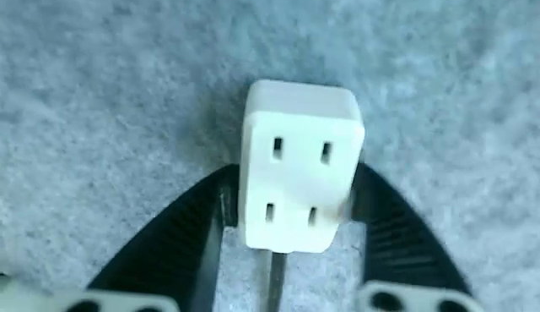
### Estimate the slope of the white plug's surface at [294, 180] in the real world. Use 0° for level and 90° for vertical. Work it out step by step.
Normal (right, down, forward): (-0.06, 0.63, -0.77)
Up: (-0.07, 0.58, -0.81)
Result: 4 degrees.

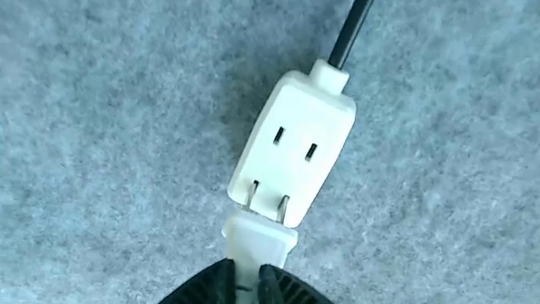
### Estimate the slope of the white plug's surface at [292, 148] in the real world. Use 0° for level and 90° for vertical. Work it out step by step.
Normal (right, down, forward): (-0.13, 0.28, -0.95)
Up: (-0.05, 0.34, -0.94)
Result: 6 degrees.

